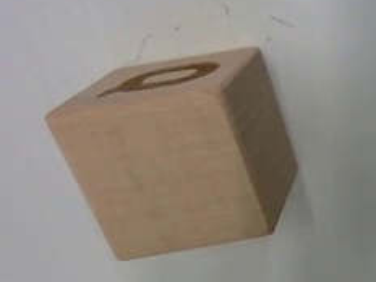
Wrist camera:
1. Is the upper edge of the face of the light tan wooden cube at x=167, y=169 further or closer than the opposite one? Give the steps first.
Normal (right, down, forward): [-0.31, 0.34, -0.89]
Result: closer
